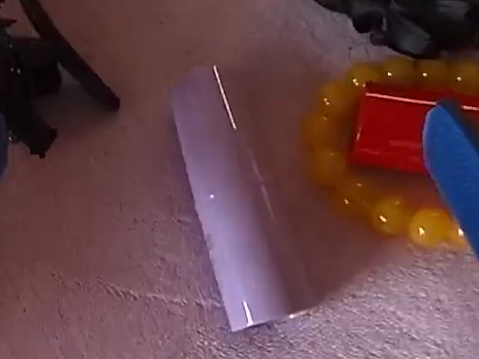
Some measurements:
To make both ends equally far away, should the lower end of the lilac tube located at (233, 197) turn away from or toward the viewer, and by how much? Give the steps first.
Ends: lower (277, 321); upper (192, 70)
Axis, upper to lower (right, down, forward): x=0.30, y=0.91, z=-0.29
Result: Turn it 17° away from the viewer

